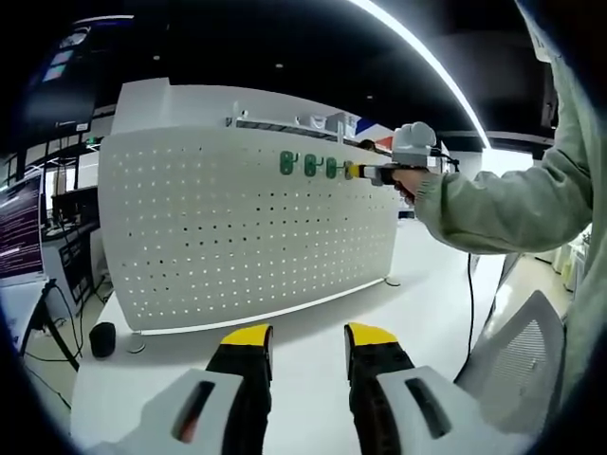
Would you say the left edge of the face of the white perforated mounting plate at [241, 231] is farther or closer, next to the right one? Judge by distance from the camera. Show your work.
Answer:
Normal (right, down, forward): (0.50, 0.20, -0.85)
Result: closer
